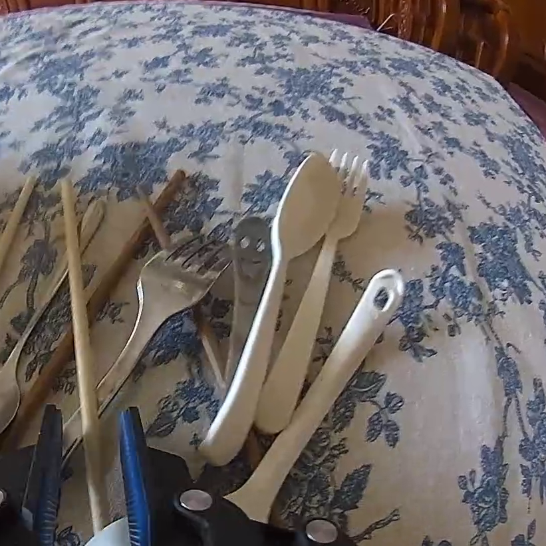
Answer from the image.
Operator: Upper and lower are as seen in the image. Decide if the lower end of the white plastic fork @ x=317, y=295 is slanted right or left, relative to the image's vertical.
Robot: Left
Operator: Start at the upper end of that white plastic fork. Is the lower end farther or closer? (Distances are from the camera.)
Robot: Closer
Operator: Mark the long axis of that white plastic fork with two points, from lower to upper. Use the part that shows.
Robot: x=259, y=428 and x=359, y=157
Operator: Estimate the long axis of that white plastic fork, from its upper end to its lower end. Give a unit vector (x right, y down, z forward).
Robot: x=-0.34, y=0.66, z=-0.68
